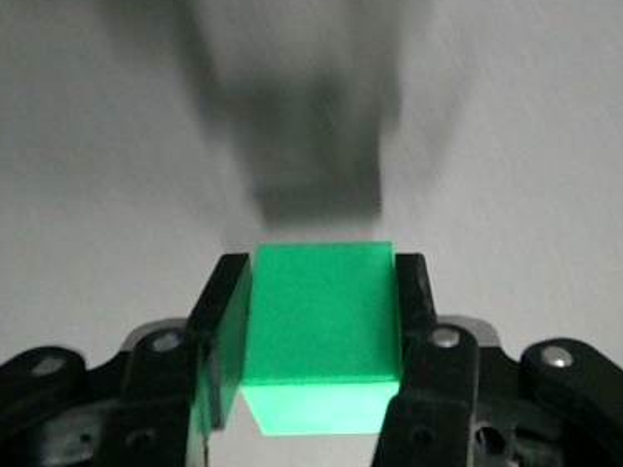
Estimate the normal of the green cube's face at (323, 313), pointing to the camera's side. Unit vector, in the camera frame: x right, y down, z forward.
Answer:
(-0.11, -0.60, -0.79)
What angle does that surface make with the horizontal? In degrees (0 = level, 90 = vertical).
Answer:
88°
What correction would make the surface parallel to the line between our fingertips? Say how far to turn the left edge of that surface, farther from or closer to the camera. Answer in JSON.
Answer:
{"turn": "closer", "degrees": 2}
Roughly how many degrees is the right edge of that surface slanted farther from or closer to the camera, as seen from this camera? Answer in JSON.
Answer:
{"direction": "closer", "degrees": 7}
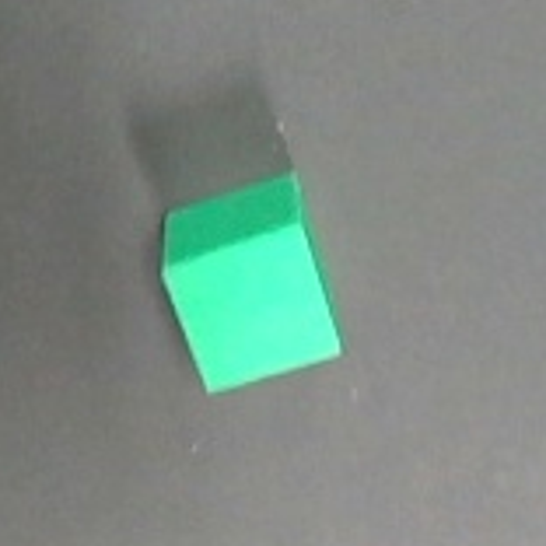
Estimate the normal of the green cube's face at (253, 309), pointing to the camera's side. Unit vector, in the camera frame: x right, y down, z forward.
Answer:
(-0.02, 0.35, -0.94)
